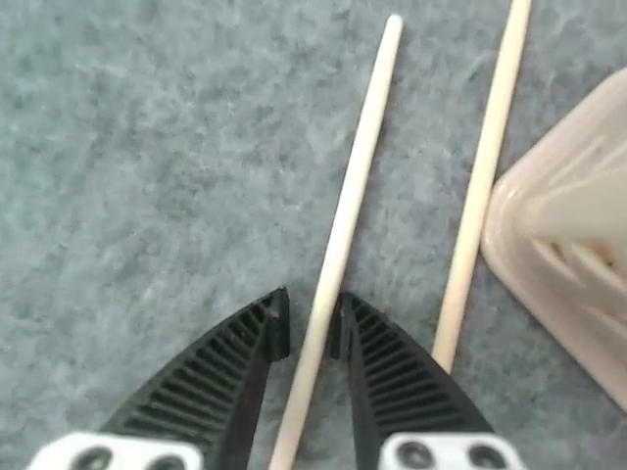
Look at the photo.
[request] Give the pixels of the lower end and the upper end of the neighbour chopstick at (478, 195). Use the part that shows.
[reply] (439, 370) and (521, 0)
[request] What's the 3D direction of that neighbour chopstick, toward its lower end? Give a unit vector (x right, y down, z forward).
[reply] (-0.23, 0.97, -0.05)
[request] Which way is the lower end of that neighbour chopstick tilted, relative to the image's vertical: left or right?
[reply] left
